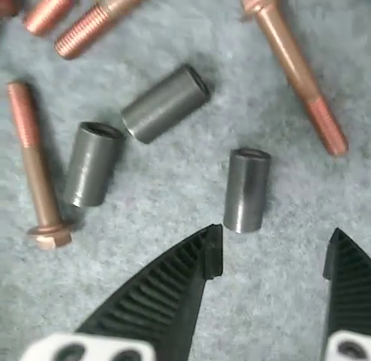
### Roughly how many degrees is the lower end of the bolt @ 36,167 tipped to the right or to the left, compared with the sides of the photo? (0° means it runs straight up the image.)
13° to the right

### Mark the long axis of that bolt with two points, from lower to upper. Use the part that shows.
55,248 and 16,82

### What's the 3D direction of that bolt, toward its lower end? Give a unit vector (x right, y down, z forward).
(0.14, 0.97, 0.18)

